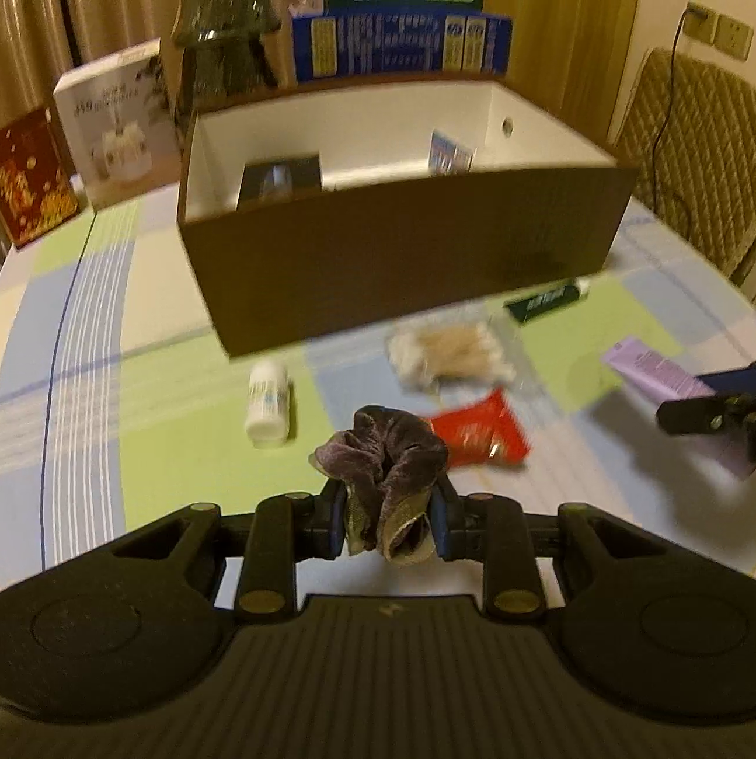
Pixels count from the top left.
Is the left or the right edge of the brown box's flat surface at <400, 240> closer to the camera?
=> left
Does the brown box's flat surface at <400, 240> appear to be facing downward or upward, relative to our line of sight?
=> down
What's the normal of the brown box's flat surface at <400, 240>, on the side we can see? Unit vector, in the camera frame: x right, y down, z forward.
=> [0.31, 0.77, -0.55]
